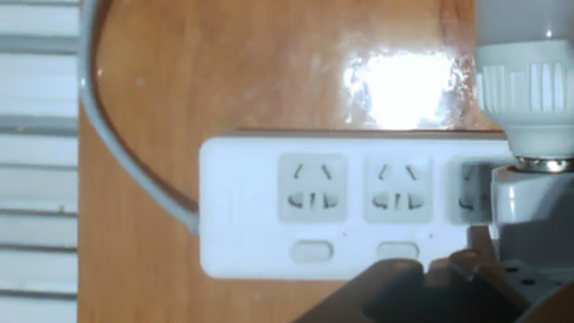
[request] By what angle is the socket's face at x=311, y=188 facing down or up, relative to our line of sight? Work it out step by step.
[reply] Normal (right, down, forward): x=-0.29, y=0.12, z=-0.95
Result: 10° down
